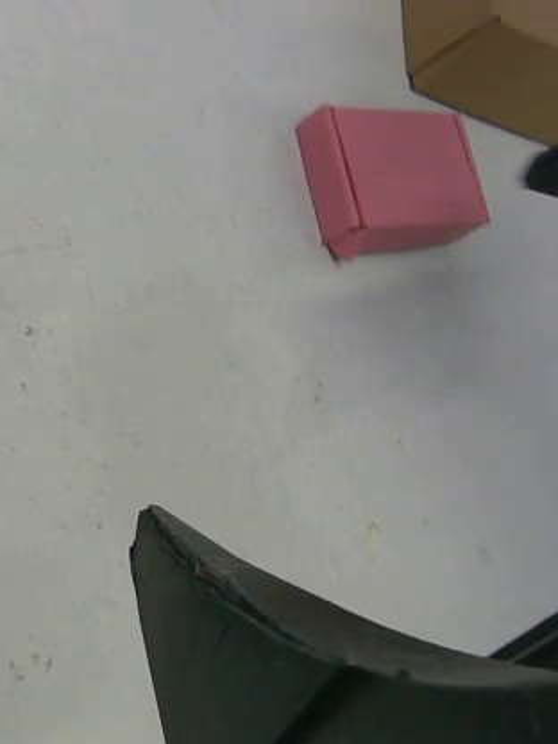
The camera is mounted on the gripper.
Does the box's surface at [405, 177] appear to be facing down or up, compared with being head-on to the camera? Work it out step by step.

Normal (right, down, forward): [0.67, -0.25, -0.70]
Result: Up.

